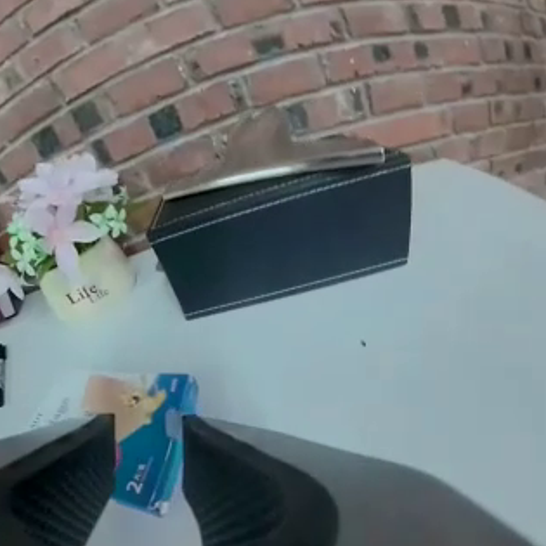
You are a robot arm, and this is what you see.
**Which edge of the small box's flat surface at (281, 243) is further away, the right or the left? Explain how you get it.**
Normal (right, down, forward): (0.18, 0.57, -0.80)
Result: right

